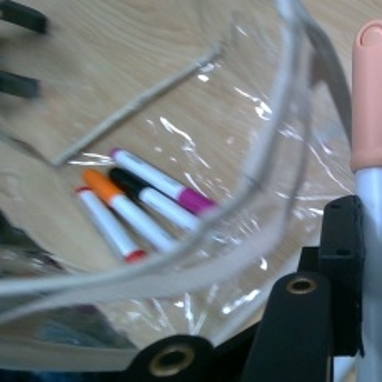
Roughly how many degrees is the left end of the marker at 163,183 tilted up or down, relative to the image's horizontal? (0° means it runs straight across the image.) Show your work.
Ends: left 112,151; right 210,211
Result: up by 32 deg
